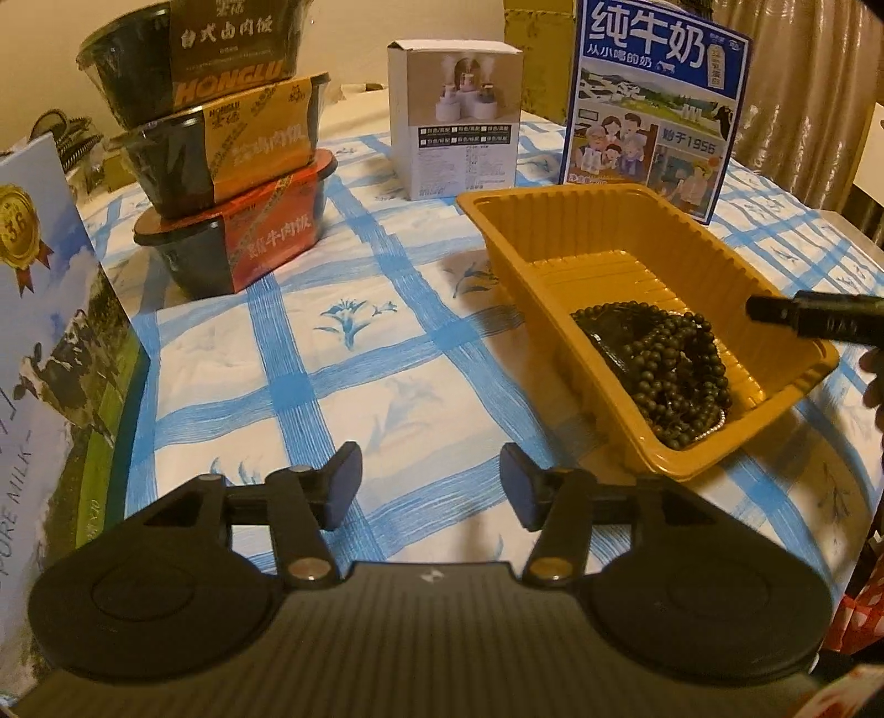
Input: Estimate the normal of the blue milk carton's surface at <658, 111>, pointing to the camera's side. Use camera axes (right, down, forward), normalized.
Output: x=-0.29, y=0.67, z=-0.68
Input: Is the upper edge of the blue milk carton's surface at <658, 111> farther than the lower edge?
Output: no
